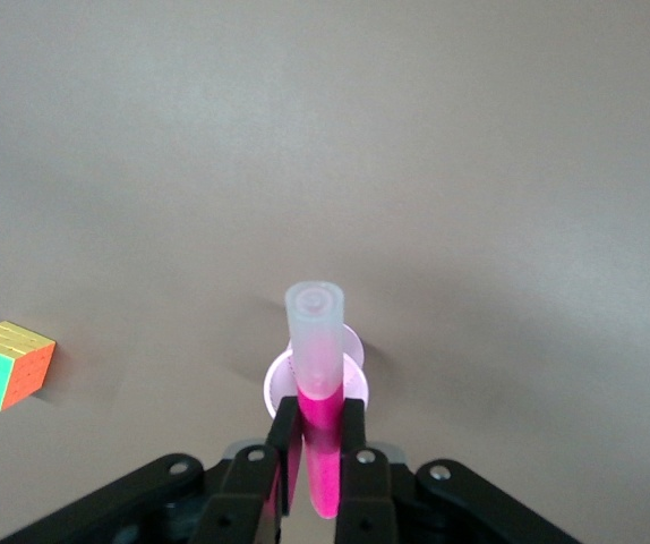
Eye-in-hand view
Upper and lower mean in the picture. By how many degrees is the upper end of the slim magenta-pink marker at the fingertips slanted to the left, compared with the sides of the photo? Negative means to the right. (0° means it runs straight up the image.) 3
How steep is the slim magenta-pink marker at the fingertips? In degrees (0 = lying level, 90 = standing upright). 29 degrees
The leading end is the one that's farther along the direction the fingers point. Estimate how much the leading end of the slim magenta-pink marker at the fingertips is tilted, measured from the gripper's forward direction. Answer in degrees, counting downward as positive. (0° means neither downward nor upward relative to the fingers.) 57
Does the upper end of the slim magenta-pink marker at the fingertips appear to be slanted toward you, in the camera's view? yes
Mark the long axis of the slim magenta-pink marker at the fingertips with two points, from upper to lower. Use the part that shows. 316,281 and 327,518
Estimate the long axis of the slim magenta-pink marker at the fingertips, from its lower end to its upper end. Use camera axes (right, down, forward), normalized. x=-0.02, y=-0.79, z=-0.61
